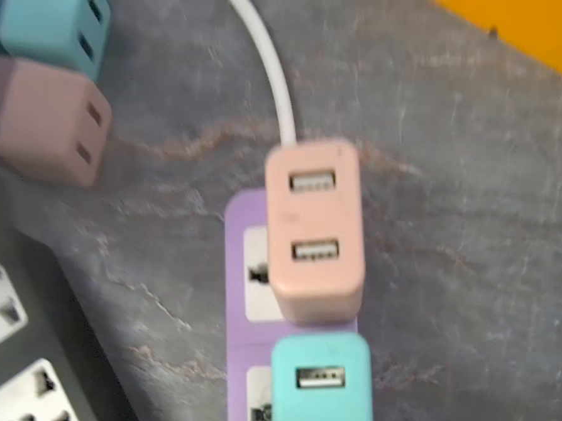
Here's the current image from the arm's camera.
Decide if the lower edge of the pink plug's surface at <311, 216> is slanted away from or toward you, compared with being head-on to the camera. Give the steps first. Normal (right, down, forward): (-0.13, -0.41, -0.90)
Result: Toward
